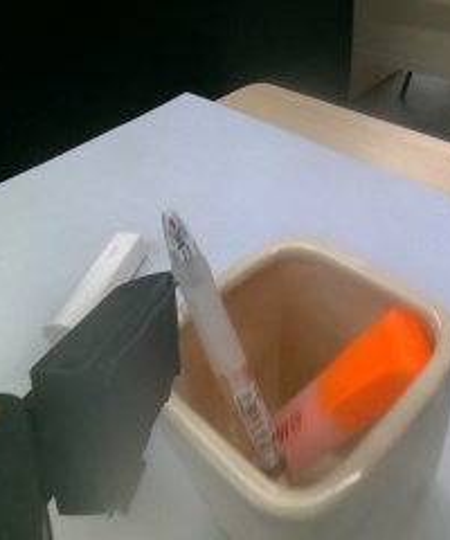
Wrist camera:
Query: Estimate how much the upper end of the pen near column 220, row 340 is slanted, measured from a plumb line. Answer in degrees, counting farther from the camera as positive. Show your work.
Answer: Ends: upper column 165, row 212; lower column 278, row 473
Axis, lower to upper (right, down, forward): x=-0.37, y=-0.91, z=-0.21
Up: x=-0.19, y=-0.72, z=-0.67
Result: 30
